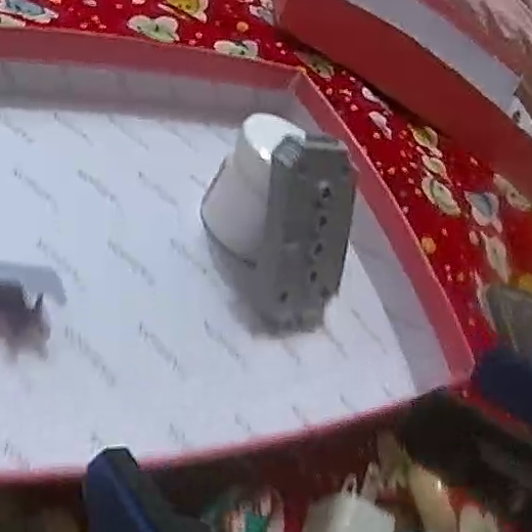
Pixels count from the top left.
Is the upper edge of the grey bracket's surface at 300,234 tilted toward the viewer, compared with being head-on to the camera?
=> Yes
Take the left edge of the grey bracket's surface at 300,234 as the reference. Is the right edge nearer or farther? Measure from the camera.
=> Farther
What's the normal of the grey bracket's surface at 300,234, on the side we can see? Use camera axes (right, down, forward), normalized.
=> [0.62, 0.31, -0.72]
